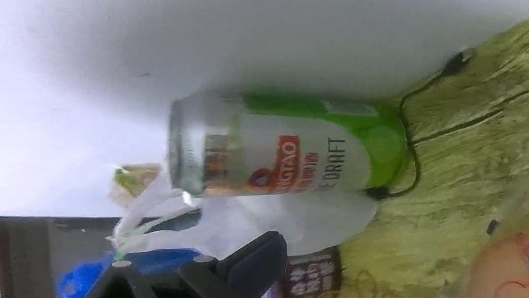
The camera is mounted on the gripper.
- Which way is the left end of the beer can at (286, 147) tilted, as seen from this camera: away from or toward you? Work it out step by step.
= Ends: left (167, 144); right (406, 150)
Axis, right to left (right, down, forward): [-0.95, -0.02, -0.32]
Result: toward
